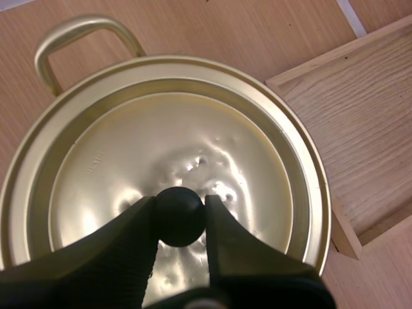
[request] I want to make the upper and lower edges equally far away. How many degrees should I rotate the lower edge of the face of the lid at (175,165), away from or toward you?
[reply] Turn it 3 deg away from me
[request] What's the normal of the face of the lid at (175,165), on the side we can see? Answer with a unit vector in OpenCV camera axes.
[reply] [0.11, -0.10, -0.99]
